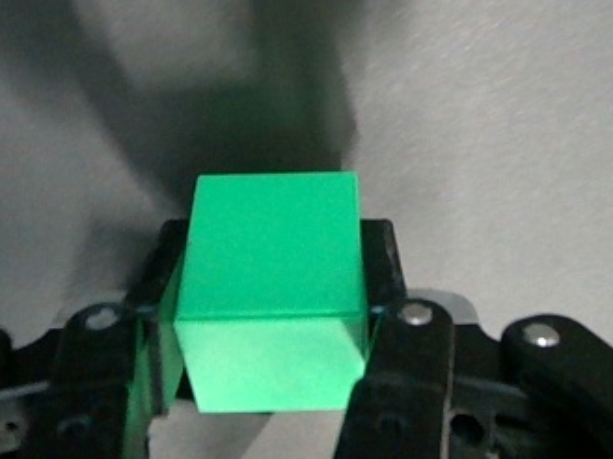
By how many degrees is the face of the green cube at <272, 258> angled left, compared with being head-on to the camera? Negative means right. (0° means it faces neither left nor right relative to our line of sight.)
3

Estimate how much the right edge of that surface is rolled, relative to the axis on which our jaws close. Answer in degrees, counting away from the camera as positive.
1

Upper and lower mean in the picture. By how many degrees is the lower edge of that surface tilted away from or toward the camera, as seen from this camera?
Toward by 35°

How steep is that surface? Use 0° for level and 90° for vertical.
87°

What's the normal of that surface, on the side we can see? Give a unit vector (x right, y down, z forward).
x=-0.01, y=-0.60, z=-0.80

